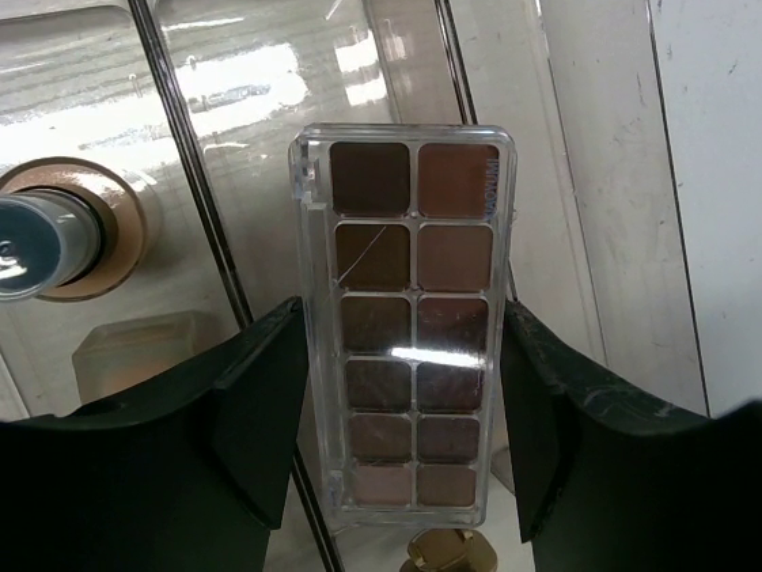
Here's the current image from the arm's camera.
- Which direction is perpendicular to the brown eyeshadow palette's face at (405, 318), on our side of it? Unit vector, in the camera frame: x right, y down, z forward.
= [-0.07, 0.46, -0.89]
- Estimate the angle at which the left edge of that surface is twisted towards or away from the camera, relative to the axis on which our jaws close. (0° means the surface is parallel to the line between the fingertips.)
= 0 degrees
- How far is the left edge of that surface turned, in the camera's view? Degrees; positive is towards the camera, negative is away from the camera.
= -2
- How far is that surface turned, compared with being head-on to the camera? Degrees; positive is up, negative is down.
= -31
